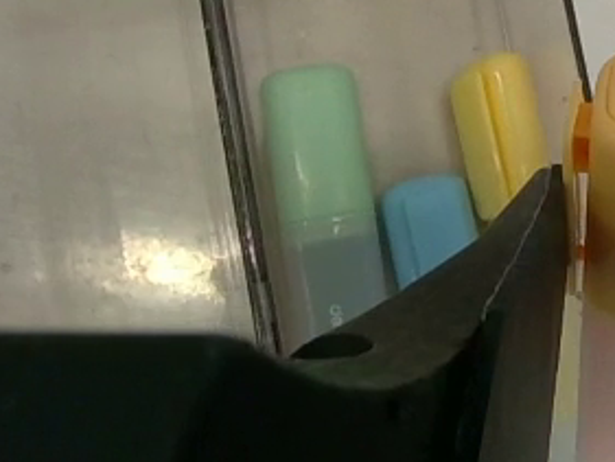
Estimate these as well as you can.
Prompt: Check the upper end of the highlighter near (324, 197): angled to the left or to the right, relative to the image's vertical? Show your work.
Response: Ends: upper (300, 68); lower (349, 328)
Result: to the left

